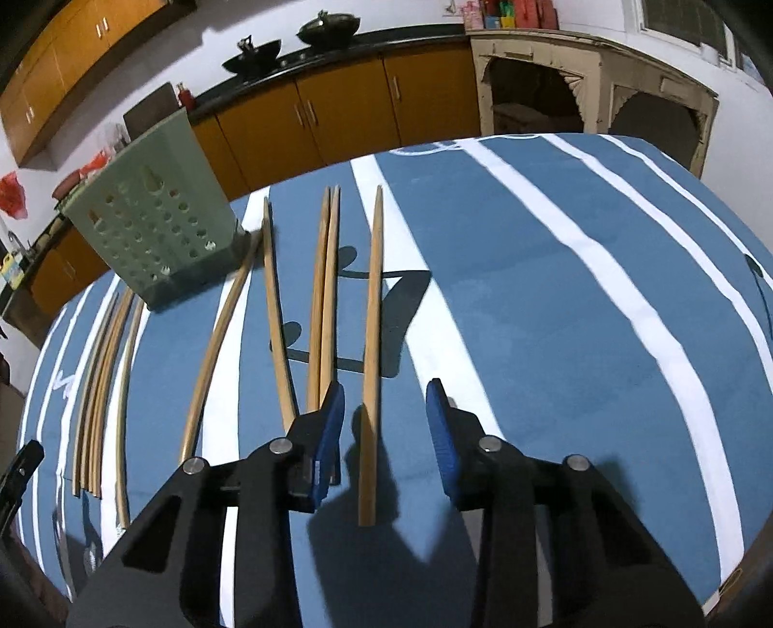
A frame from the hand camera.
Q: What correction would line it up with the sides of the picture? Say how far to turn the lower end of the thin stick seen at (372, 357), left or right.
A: Turn it 2 degrees right.
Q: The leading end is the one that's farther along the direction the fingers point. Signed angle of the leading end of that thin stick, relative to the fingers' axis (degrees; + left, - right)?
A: -1
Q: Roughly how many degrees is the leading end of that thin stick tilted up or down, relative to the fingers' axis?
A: 36 degrees up.
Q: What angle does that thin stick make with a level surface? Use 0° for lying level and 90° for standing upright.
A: 1 degree.
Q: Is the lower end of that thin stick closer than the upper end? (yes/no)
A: Yes.
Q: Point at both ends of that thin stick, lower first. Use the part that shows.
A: (367, 526) and (380, 186)
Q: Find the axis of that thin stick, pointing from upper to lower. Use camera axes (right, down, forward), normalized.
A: (-0.01, 0.78, -0.63)
